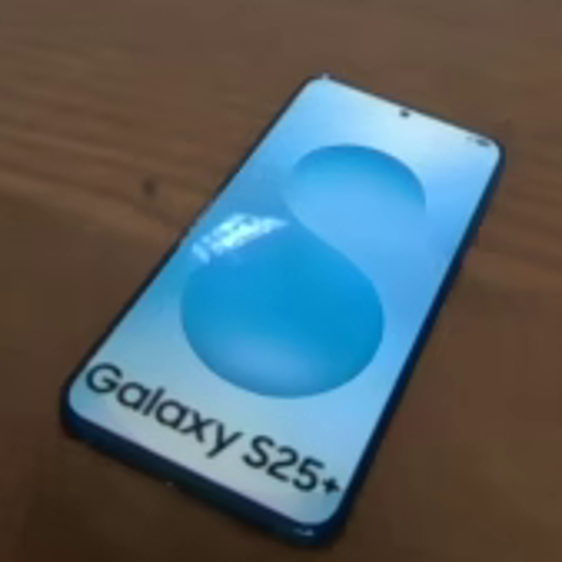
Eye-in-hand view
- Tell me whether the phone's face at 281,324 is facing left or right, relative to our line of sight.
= Right
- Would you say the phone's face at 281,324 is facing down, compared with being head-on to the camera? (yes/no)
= No
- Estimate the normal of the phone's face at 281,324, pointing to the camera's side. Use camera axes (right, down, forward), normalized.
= (0.12, -0.66, -0.74)
